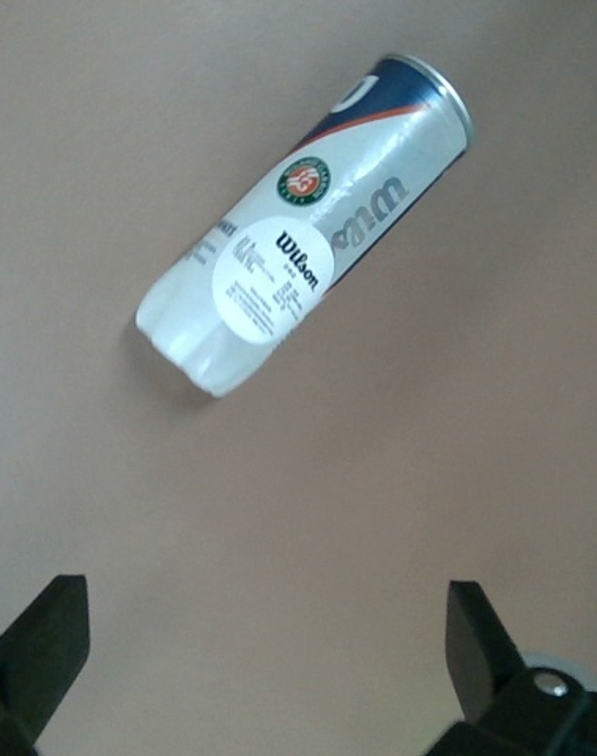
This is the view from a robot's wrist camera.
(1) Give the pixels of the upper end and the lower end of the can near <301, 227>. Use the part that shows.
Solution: <446, 80> and <171, 362>
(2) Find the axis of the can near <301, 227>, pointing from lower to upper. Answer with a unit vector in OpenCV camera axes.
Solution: [0.69, -0.72, 0.03]
